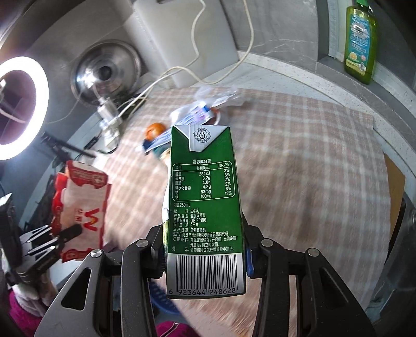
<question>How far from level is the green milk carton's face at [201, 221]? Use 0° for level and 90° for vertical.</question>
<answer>20°</answer>
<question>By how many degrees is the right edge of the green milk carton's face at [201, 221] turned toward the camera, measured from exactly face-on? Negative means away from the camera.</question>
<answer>0</answer>
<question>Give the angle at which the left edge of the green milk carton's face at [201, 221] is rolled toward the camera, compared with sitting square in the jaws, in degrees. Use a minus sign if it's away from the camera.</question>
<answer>2</answer>
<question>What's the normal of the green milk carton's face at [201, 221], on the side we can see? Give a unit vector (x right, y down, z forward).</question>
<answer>[0.05, -0.45, -0.89]</answer>
